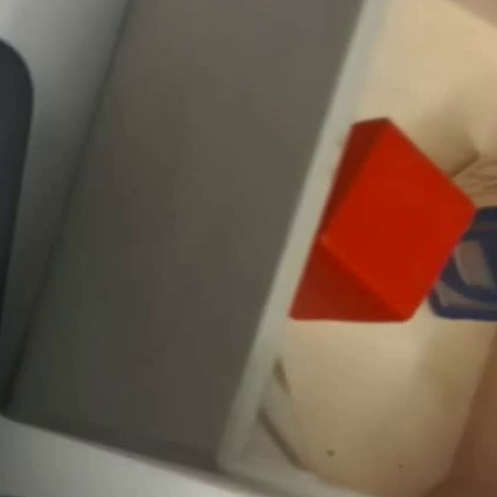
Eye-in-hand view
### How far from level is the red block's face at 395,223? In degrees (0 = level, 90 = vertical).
2°

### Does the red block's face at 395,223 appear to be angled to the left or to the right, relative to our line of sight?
right

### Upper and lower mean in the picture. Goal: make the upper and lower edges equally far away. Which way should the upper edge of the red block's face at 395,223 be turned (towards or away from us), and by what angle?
turn it 2° towards us

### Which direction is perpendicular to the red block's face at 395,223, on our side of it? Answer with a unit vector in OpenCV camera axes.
[0.66, -0.02, -0.75]

